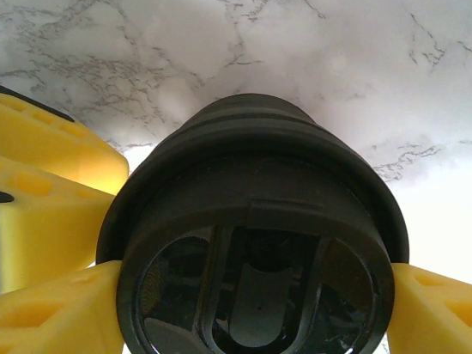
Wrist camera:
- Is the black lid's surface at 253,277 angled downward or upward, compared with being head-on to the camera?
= Down
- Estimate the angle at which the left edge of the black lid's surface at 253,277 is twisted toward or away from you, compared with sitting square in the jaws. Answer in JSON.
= {"direction": "toward", "degrees": 2}
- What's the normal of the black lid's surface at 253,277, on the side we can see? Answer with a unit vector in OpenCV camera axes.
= (-0.03, 0.43, -0.90)
